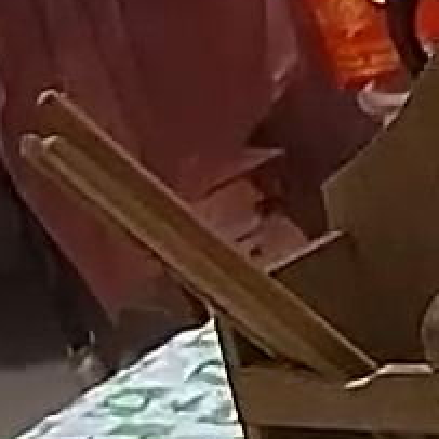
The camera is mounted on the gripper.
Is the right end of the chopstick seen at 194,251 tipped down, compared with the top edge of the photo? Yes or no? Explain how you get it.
Ends: right 362,387; left 29,114
Result: Yes.

